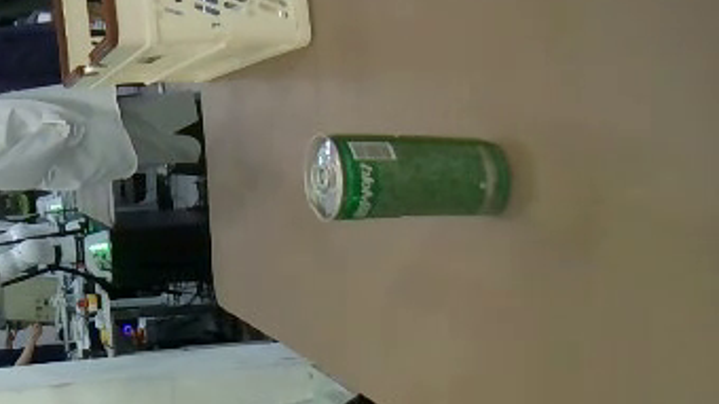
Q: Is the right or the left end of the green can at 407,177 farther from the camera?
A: the right end
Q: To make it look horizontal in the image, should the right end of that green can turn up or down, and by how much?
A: turn it up by 1°
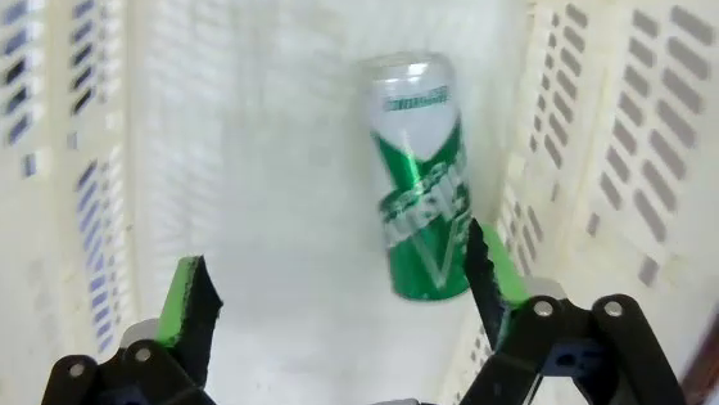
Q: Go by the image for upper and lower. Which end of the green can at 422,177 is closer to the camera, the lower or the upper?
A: the upper end
